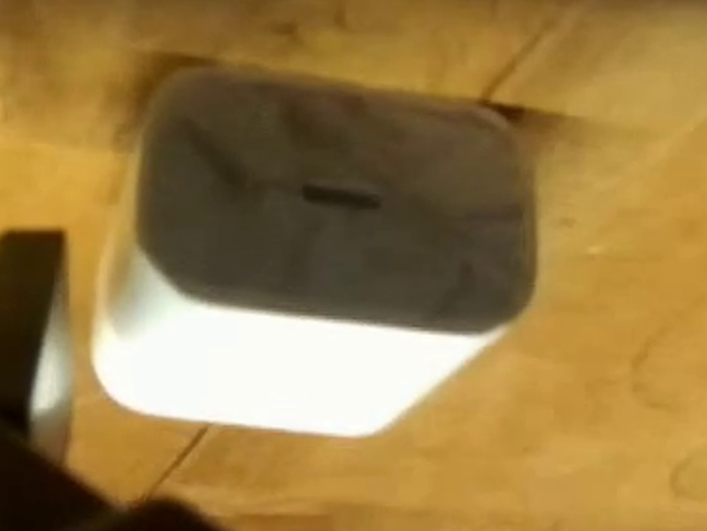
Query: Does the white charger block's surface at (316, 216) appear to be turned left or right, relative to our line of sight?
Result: right
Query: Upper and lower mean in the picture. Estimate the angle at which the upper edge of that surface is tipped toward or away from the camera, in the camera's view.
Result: 23° away from the camera
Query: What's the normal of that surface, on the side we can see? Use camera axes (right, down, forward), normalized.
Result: [0.21, -0.35, -0.91]
